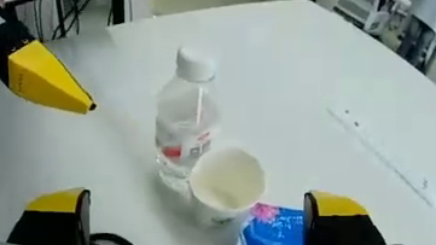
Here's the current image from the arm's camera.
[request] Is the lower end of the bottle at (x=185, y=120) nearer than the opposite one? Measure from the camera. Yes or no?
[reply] no
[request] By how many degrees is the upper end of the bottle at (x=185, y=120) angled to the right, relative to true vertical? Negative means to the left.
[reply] 3
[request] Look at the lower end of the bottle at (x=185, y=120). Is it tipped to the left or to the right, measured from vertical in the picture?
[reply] left
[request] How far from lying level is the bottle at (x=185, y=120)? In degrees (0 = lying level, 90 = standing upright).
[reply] 79°
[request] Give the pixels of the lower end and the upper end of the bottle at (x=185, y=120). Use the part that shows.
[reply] (x=170, y=189) and (x=200, y=50)
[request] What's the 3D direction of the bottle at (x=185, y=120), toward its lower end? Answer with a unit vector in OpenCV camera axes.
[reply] (-0.23, 0.79, 0.57)
